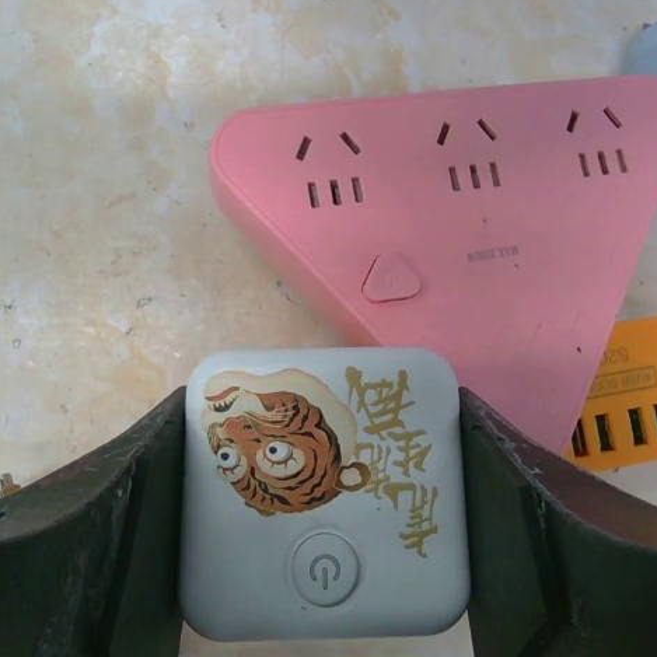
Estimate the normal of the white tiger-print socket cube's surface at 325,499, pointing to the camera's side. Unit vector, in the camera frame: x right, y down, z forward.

(0.02, -0.26, -0.96)

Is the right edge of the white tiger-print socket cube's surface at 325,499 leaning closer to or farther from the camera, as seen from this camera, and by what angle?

farther by 1 deg

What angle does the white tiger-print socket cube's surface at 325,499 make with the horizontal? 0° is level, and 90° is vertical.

11 deg

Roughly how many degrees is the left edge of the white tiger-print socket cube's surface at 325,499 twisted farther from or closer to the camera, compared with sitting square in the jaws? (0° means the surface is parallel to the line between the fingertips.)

closer by 2 deg

